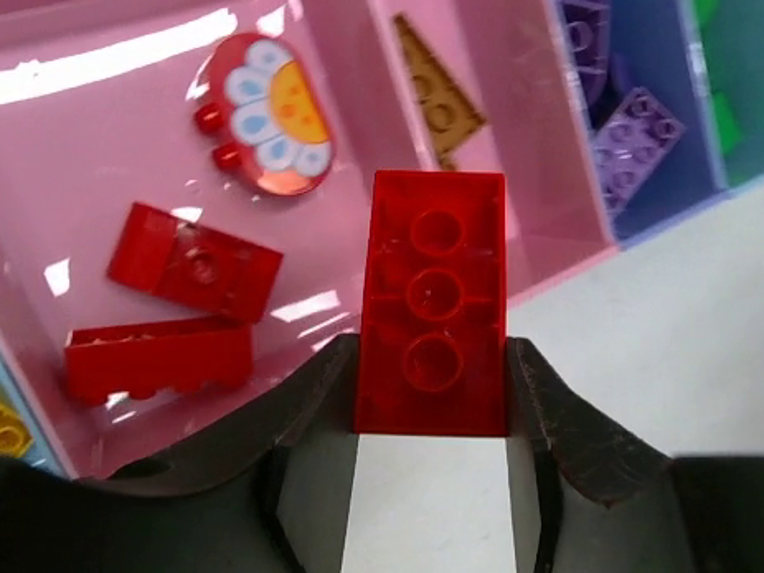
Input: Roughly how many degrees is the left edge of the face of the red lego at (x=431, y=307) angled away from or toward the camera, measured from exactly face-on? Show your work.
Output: Normal (right, down, forward): [-0.08, -0.38, -0.92]
Result: Away by 1°
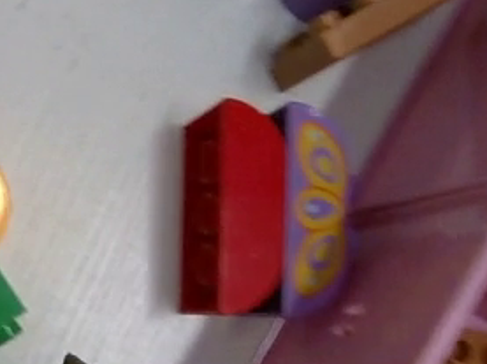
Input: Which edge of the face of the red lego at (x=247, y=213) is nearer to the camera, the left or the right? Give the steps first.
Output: Normal (right, down, forward): [0.40, -0.18, -0.90]
Result: Left
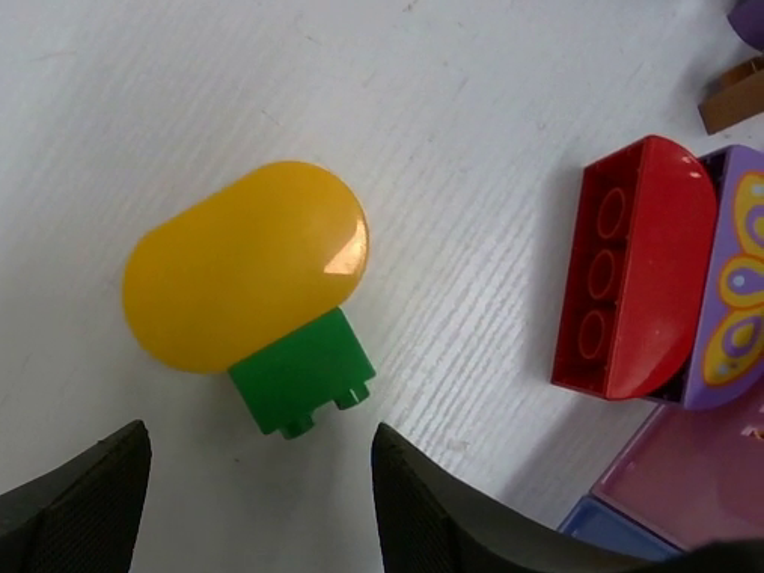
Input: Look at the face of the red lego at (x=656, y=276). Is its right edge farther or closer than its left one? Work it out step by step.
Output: Normal (right, down, forward): [0.11, -0.06, -0.99]
Result: Farther
